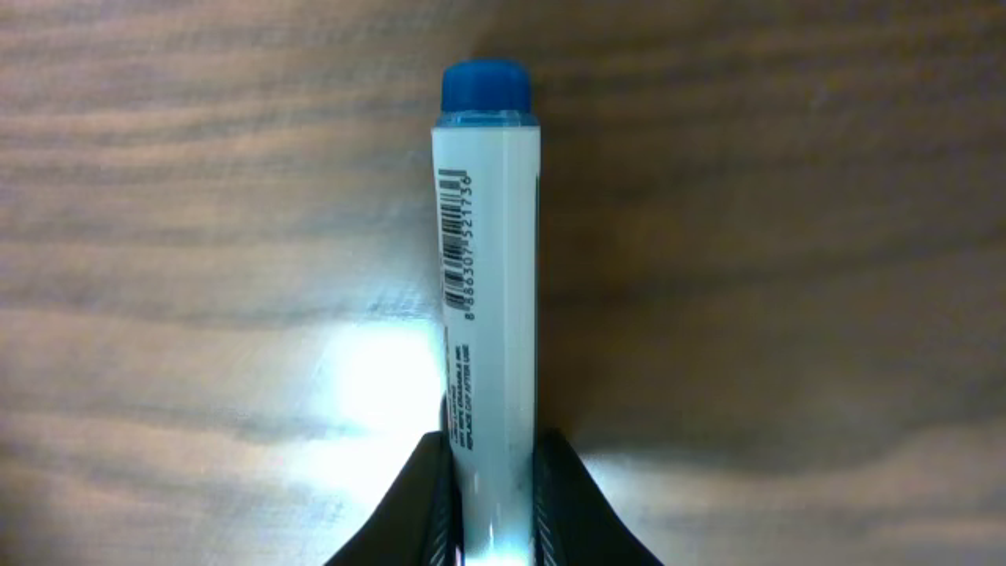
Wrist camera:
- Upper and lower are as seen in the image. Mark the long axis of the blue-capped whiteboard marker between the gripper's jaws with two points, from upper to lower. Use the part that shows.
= (485, 60) and (494, 565)
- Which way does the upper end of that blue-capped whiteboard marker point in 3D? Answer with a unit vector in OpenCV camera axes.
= (-0.01, -0.97, -0.25)
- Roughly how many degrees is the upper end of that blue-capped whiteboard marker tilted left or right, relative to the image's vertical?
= Left by 1°.
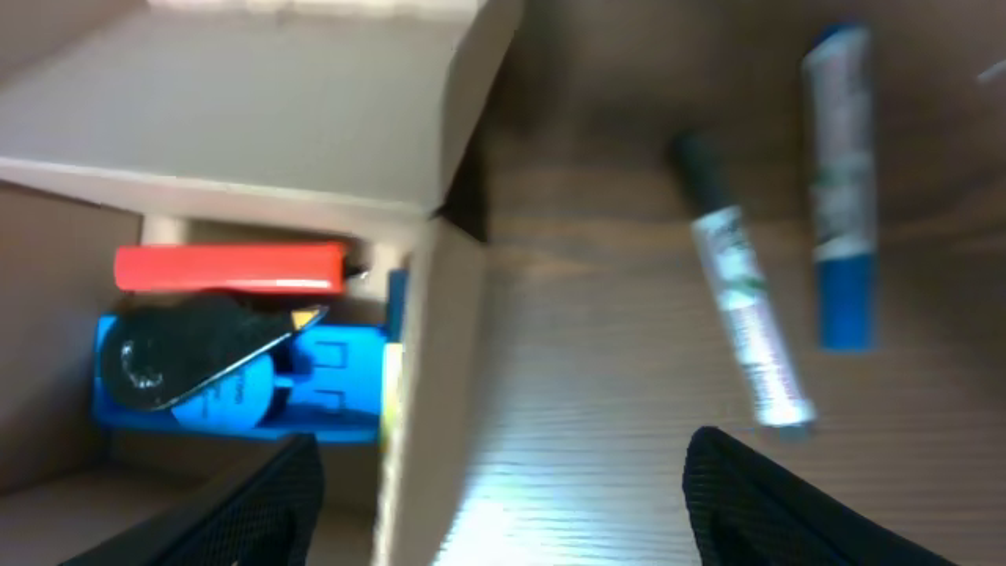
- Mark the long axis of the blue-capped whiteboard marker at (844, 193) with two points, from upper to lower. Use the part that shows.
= (837, 25) and (849, 352)
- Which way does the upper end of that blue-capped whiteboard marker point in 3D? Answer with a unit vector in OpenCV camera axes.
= (0.00, -1.00, 0.04)
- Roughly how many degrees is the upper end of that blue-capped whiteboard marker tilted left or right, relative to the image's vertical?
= Left by 2°.
